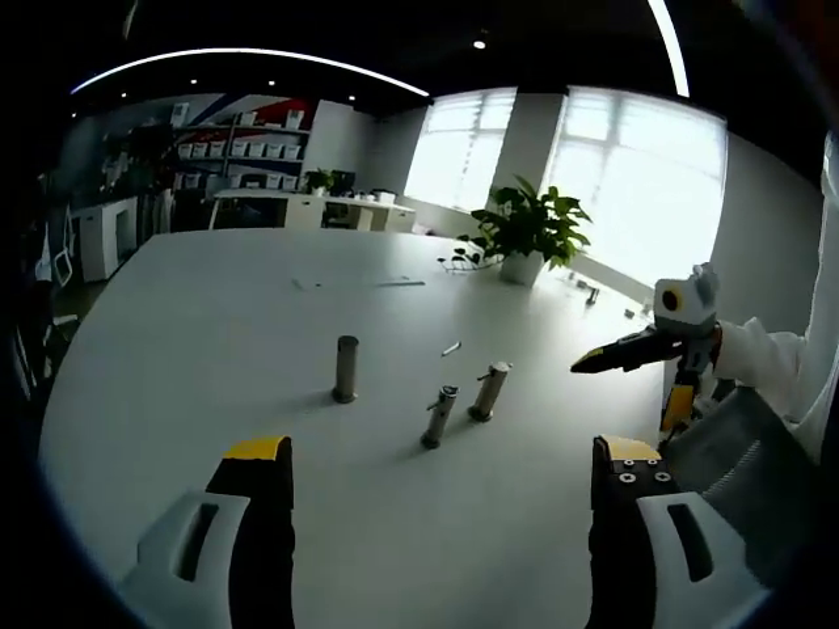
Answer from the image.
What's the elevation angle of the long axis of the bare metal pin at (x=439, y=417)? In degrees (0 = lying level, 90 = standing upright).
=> 89°.
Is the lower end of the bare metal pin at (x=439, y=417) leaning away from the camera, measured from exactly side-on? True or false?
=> True.
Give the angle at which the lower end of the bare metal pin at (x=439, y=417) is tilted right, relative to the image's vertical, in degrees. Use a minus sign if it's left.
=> -19
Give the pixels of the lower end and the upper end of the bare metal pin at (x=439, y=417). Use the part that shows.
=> (x=428, y=448) and (x=450, y=385)
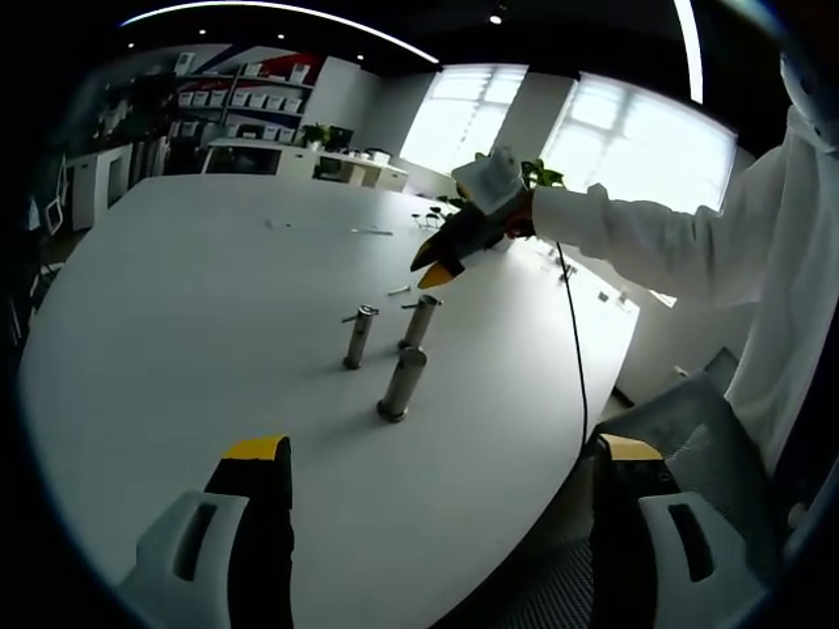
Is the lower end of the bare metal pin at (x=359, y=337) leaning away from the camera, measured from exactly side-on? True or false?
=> True.
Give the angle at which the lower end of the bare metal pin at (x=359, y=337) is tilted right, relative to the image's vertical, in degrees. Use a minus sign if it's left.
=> -15
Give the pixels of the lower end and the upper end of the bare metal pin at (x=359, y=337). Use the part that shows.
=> (x=350, y=369) and (x=367, y=305)
